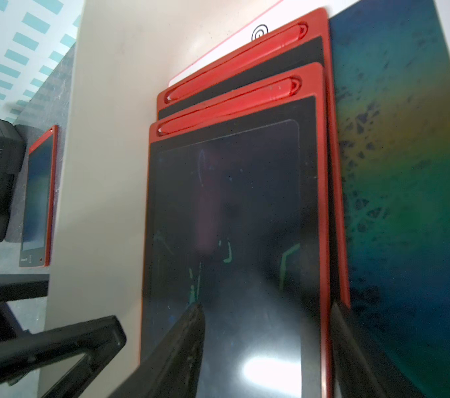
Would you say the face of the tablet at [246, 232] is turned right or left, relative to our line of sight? left
